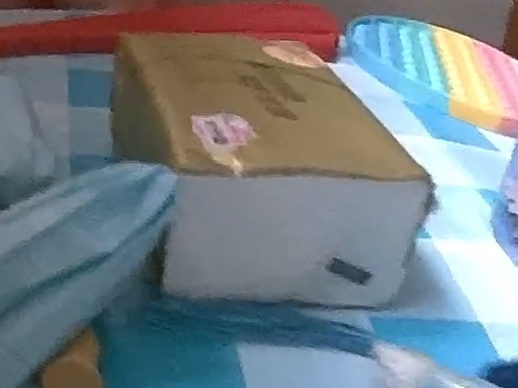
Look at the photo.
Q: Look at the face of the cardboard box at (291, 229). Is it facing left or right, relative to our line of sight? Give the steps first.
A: Normal (right, down, forward): x=0.29, y=0.50, z=-0.82
Result: Right
